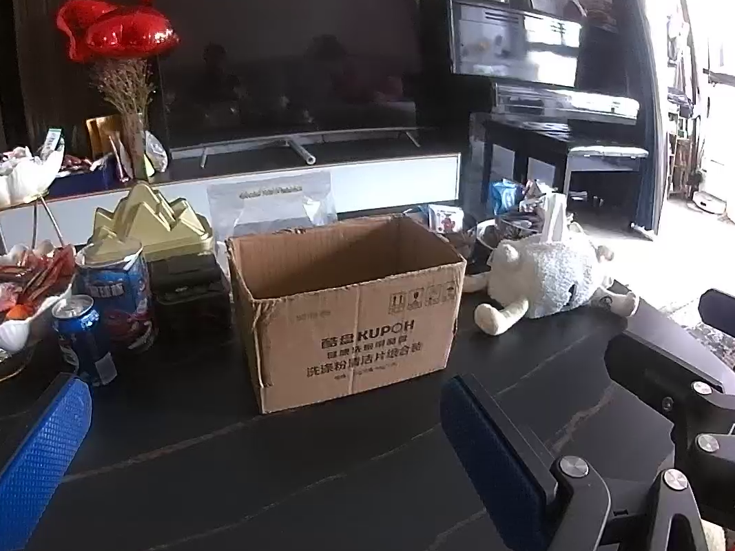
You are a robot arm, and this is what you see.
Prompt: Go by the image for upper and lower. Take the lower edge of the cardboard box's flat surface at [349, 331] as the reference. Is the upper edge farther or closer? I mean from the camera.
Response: Closer.

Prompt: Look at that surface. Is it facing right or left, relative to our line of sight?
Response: Right.

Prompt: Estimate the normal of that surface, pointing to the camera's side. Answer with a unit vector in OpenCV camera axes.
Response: x=0.40, y=0.48, z=-0.78

